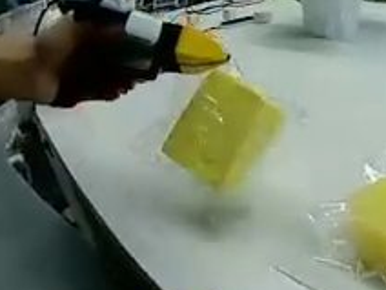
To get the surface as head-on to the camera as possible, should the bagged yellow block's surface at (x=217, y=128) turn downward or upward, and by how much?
Turn it 7° down.
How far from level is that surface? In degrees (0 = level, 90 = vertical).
57°.
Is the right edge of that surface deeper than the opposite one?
No.
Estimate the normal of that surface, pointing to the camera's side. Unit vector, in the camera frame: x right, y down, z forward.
[-0.36, -0.07, -0.93]
